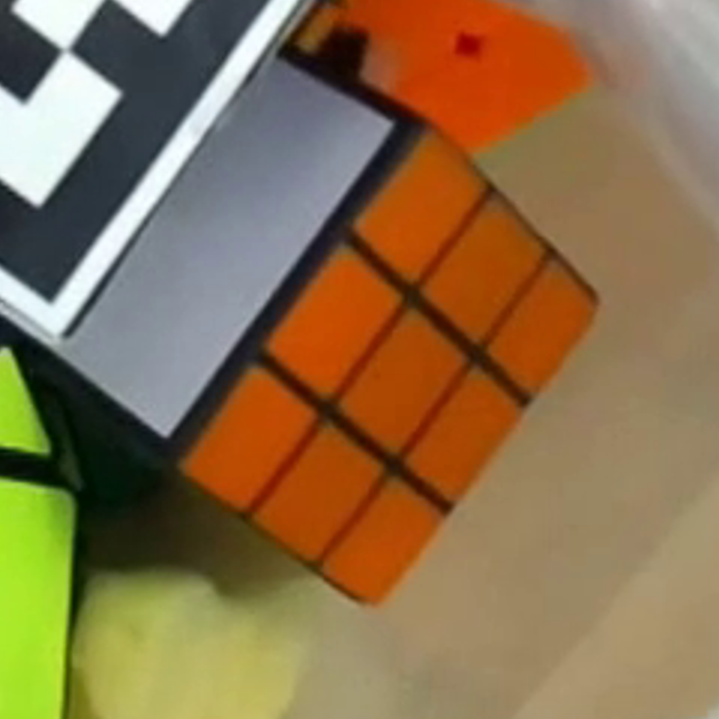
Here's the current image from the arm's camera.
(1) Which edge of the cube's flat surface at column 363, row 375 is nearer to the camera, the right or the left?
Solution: Left.
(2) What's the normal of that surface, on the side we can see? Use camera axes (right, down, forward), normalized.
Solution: [0.60, 0.42, -0.68]
